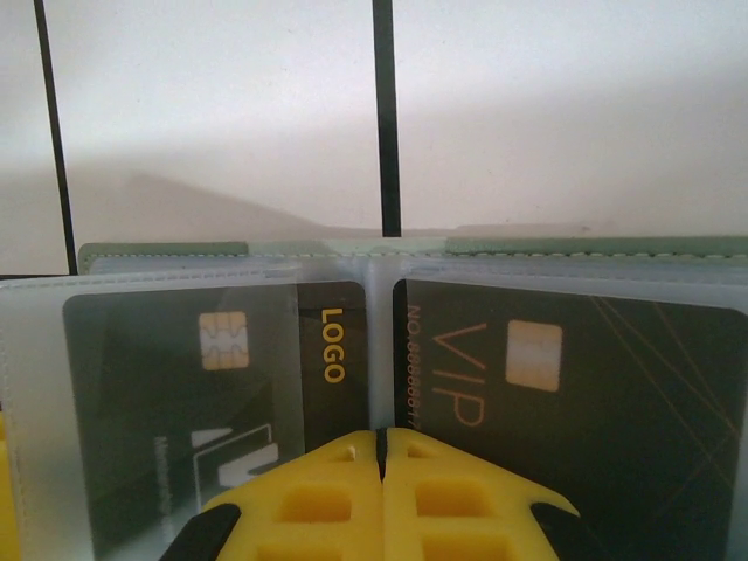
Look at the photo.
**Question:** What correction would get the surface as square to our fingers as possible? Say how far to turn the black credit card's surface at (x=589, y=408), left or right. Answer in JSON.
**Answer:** {"turn": "right", "degrees": 29}

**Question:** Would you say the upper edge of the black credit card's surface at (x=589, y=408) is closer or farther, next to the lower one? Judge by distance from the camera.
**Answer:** Closer.

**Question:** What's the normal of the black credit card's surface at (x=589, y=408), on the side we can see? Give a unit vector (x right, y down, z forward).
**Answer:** x=-0.48, y=0.15, z=-0.87

